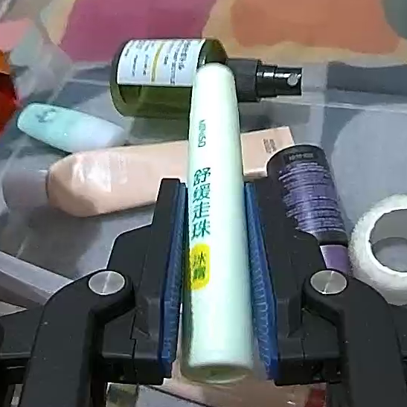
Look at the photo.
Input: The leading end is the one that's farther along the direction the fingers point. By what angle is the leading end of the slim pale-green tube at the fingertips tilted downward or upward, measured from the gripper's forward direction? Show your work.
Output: Ends: upper (215, 64); lower (217, 383)
Axis, lower to upper (right, down, forward): x=0.01, y=-0.82, z=0.57
Fingers: x=0.01, y=-0.50, z=0.87
Result: upward by 25 degrees
